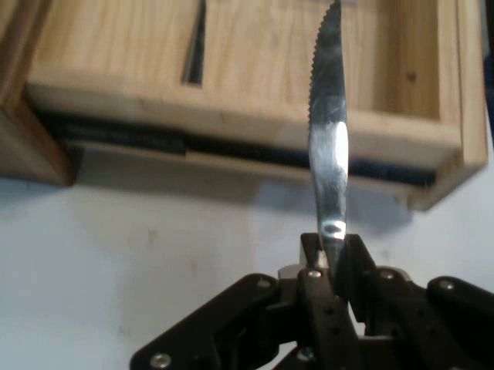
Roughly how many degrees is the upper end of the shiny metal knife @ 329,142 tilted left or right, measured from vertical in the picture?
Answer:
1 degree left.
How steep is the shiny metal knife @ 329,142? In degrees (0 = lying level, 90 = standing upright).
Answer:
18 degrees.
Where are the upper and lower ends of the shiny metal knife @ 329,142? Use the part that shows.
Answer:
327,1 and 332,276
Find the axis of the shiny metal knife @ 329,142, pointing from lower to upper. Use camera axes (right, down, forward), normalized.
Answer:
x=0.00, y=-1.00, z=0.06
